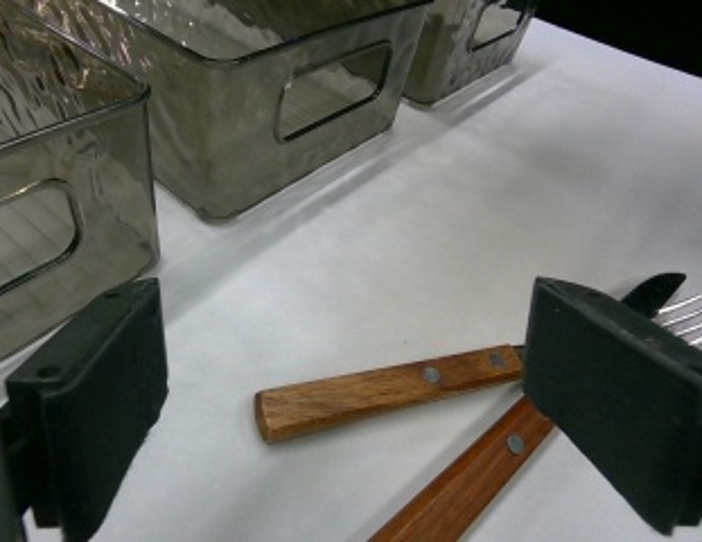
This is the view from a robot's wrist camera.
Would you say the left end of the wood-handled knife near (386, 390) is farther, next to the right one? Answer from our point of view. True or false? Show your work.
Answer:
Ends: left (255, 420); right (524, 359)
Axis, right to left (right, down, forward): x=-0.93, y=0.14, z=-0.34
Result: false
